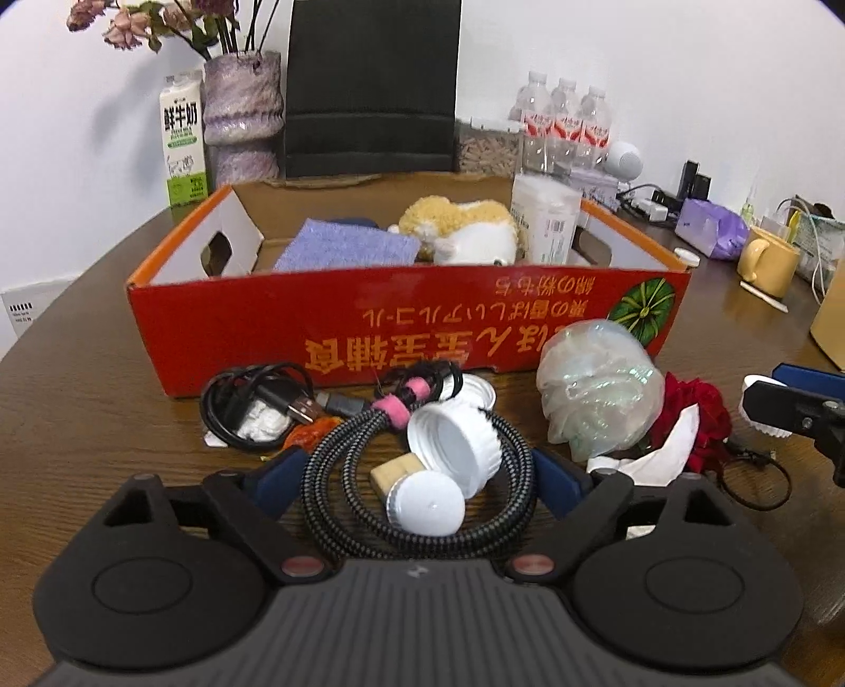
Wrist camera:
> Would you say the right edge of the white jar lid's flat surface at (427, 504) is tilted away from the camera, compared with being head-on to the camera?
yes
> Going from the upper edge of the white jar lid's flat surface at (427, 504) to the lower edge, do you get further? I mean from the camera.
no
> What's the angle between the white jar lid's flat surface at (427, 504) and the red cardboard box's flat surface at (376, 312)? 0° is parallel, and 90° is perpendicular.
73°
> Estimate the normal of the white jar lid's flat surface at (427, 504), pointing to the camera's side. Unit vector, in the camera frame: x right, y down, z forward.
(0.29, -0.57, -0.77)
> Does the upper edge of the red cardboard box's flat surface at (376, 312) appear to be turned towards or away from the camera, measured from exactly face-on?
towards
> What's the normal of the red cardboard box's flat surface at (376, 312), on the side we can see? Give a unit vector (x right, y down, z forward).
(0.20, 0.62, -0.76)
